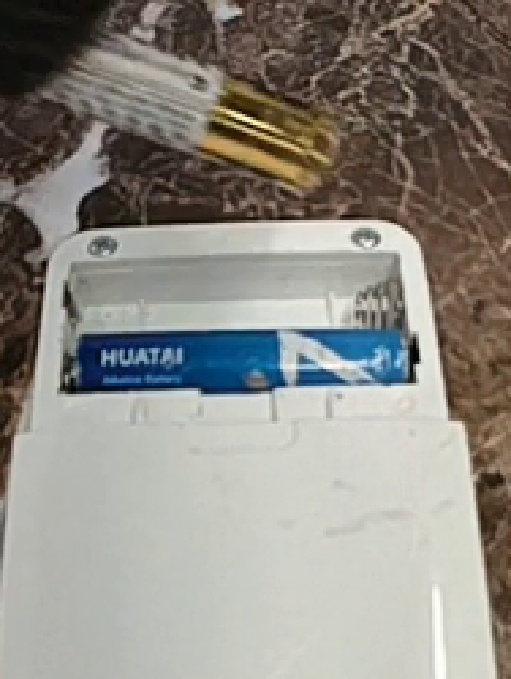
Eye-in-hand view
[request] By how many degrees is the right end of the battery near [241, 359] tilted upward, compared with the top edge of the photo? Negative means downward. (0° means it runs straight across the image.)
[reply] 1
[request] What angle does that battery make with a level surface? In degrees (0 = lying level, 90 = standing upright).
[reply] 1 degree
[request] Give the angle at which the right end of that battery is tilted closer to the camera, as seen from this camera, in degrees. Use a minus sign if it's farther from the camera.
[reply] 3
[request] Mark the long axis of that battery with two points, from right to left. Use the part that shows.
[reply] [409, 358] and [74, 364]
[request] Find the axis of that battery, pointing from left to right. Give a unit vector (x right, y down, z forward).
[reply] x=1.00, y=-0.02, z=-0.04
